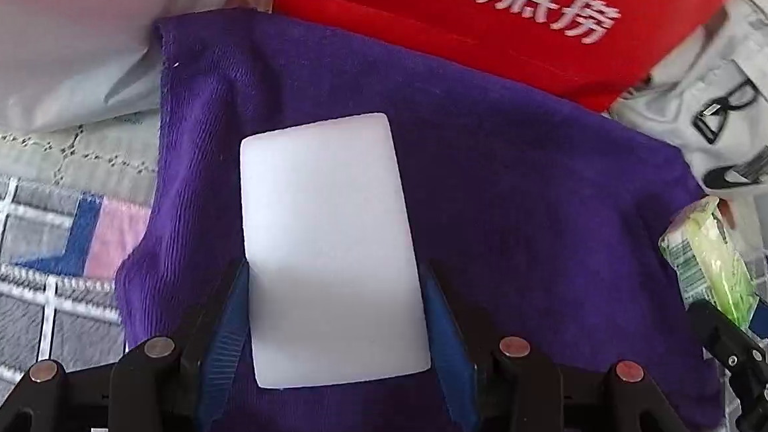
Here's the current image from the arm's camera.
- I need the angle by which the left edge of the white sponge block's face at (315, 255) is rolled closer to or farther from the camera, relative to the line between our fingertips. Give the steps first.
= Normal (right, down, forward): x=0.07, y=-0.20, z=-0.98
Line between the fingertips: x=0.99, y=0.00, z=0.13
Result: farther by 3°
